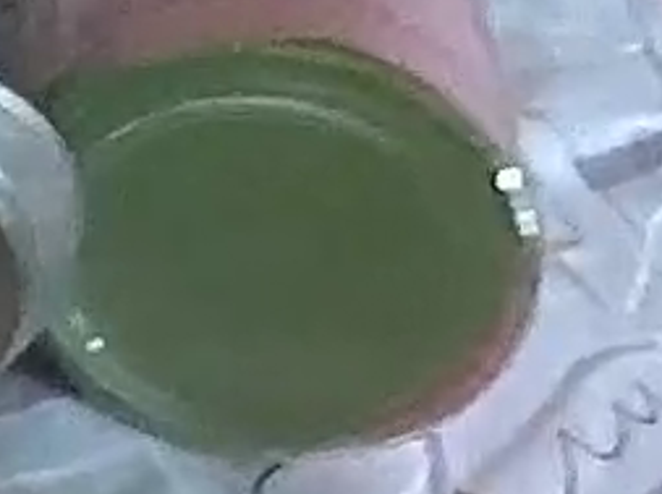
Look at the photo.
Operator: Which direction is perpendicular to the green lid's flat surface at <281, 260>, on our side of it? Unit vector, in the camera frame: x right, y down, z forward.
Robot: (0.07, 0.58, -0.81)
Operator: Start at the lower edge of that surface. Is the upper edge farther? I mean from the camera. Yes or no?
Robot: no
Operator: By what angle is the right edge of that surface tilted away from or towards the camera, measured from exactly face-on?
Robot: 3 deg away
